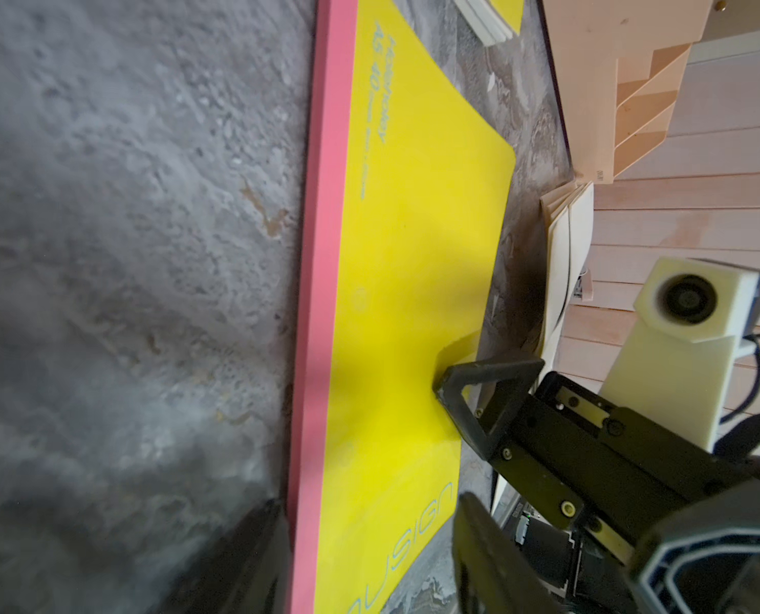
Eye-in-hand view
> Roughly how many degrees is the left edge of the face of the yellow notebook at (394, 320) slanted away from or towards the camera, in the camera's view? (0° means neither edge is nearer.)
58° towards the camera
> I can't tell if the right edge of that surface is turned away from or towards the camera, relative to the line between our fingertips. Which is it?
away from the camera
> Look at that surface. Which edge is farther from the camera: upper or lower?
the lower edge
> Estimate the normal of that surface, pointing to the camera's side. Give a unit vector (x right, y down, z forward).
(0.82, 0.14, -0.56)
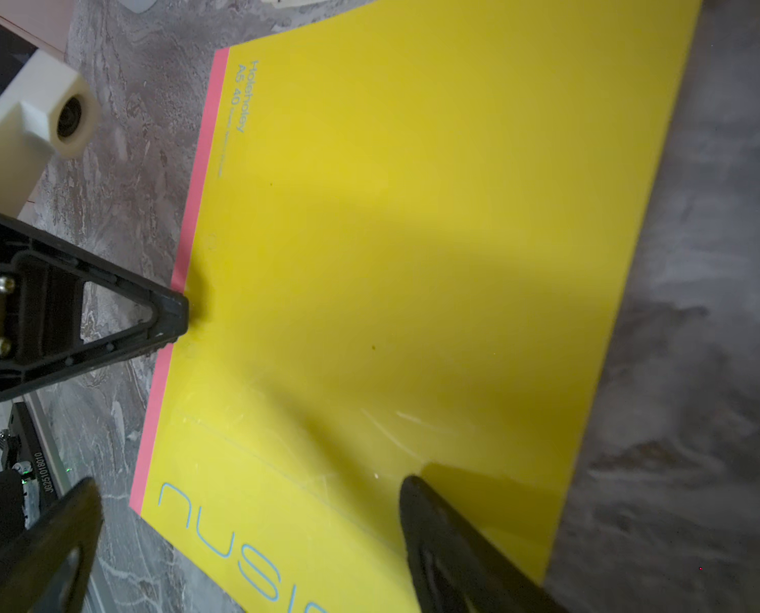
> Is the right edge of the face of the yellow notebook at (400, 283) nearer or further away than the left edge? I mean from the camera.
nearer
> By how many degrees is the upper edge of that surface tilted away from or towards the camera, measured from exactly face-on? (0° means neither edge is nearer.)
6° away from the camera
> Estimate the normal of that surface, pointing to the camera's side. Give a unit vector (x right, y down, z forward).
(-0.37, -0.06, -0.93)
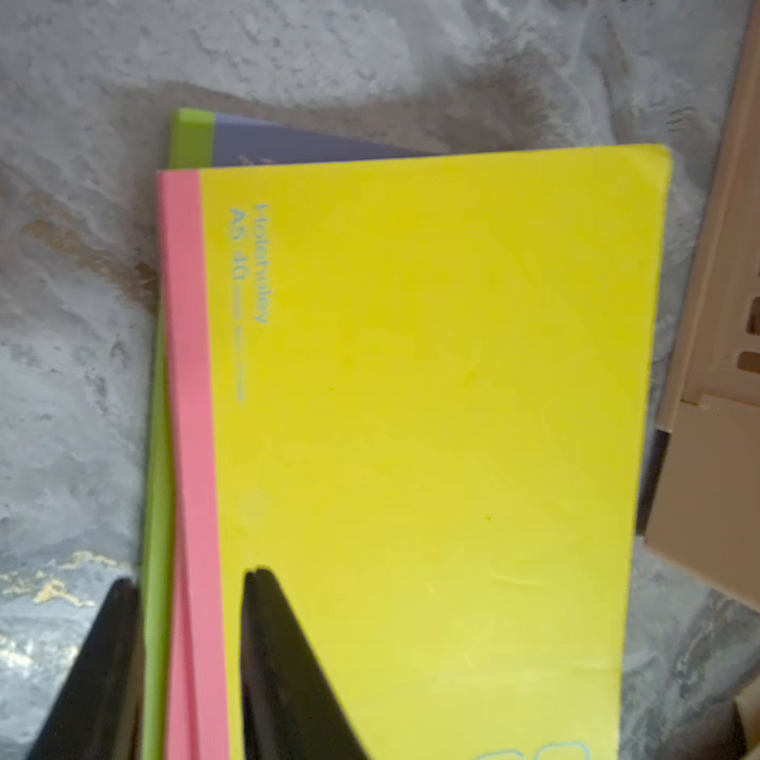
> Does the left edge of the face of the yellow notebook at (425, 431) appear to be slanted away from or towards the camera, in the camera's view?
towards the camera
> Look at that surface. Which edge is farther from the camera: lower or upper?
the lower edge
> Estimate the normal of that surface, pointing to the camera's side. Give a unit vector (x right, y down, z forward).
(0.57, 0.27, -0.78)
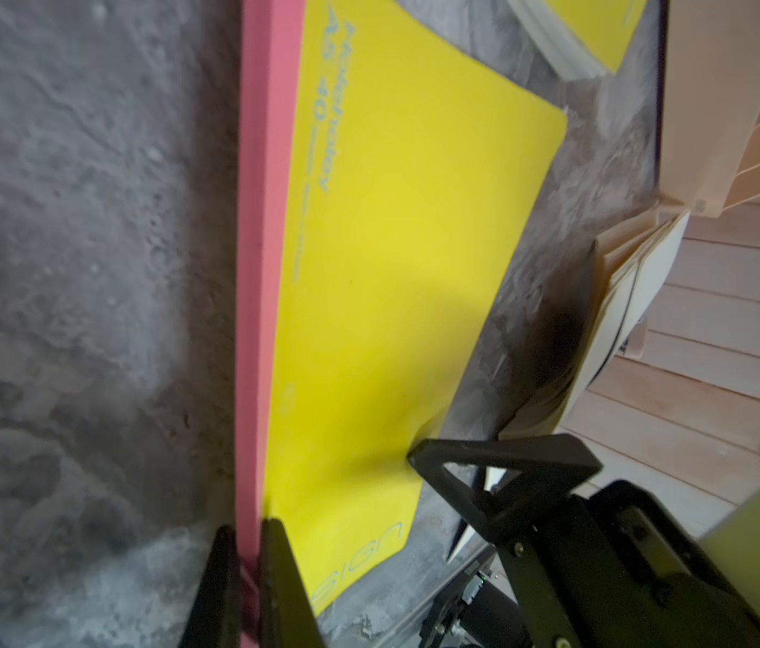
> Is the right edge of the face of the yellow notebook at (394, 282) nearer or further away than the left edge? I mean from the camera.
further away
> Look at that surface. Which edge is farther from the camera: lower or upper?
the lower edge
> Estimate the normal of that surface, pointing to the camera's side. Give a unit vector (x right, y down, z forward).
(0.81, 0.34, -0.47)
